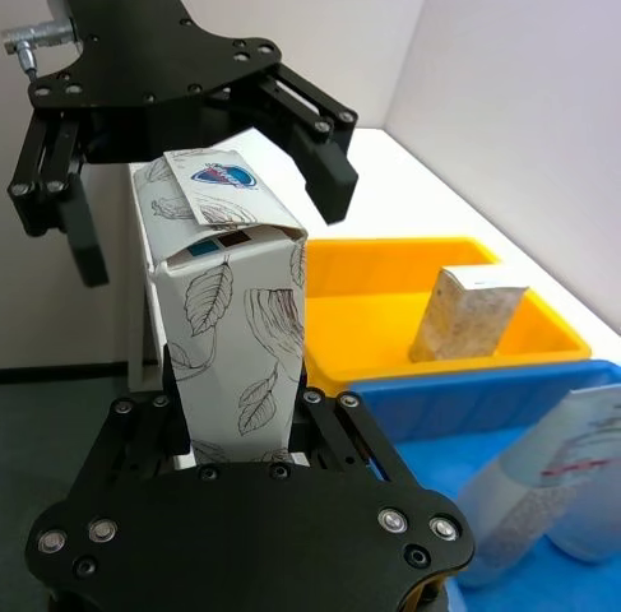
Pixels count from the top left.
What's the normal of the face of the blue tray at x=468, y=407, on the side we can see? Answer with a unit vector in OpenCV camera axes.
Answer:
[0.37, 0.57, -0.73]
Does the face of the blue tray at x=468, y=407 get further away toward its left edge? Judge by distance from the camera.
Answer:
no
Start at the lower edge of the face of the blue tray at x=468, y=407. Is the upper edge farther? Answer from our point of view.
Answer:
no
